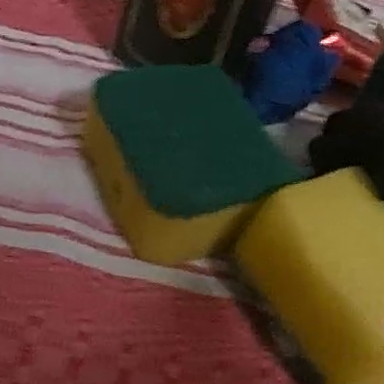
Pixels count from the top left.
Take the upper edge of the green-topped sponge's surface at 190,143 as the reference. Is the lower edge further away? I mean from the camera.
no

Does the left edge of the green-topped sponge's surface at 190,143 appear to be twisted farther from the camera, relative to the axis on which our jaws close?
no

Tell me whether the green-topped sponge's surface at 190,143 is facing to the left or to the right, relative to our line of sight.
right

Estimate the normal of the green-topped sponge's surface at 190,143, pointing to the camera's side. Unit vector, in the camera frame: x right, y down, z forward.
(0.23, -0.62, -0.75)

